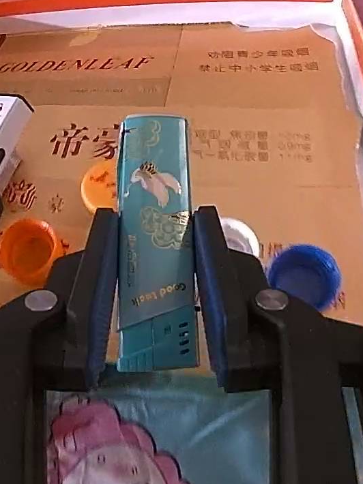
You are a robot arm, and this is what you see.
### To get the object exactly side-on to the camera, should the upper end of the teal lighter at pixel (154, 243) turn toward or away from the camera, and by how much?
Turn it 15° toward the camera

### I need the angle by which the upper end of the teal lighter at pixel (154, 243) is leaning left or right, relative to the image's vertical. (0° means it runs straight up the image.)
1° left

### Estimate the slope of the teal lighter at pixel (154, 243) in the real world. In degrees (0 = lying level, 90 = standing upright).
13°

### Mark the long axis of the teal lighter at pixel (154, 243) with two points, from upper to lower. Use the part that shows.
(152, 115) and (157, 370)

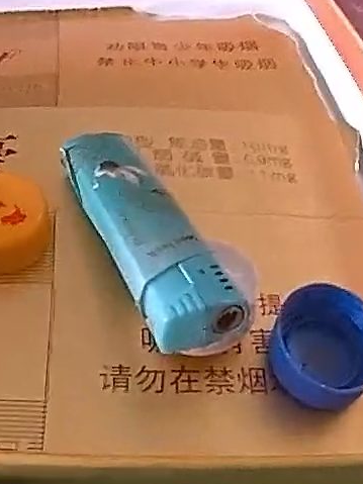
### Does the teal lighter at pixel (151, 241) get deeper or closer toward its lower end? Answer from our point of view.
Closer

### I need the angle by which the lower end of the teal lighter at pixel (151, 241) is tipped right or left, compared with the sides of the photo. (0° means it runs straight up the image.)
32° right

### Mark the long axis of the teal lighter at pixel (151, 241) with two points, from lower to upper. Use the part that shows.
(217, 353) and (79, 132)

